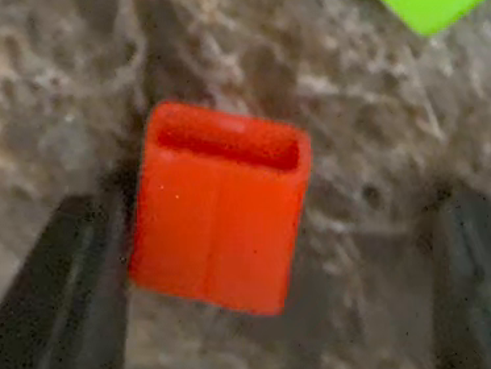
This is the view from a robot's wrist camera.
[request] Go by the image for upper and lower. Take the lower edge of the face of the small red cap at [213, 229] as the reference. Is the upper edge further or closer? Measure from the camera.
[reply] Closer
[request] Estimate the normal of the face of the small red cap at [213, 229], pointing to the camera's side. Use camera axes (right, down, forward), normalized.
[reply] [-0.06, 0.57, -0.82]
